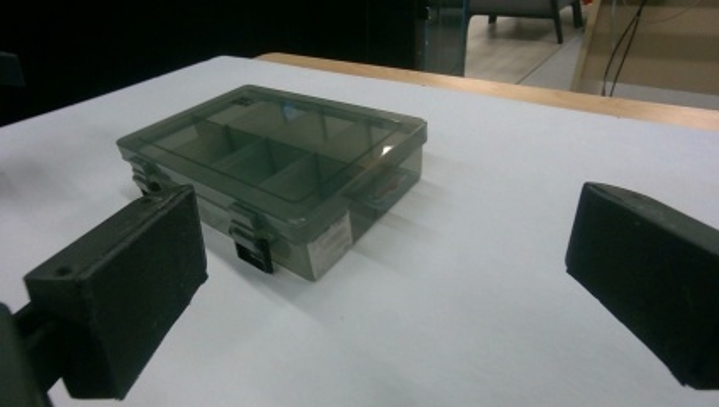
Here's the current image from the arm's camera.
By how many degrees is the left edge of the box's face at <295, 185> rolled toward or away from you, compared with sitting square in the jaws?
4° away from me
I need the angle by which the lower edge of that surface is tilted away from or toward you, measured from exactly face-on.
59° toward me
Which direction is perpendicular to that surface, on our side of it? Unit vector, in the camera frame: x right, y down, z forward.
[-0.07, -0.82, -0.57]
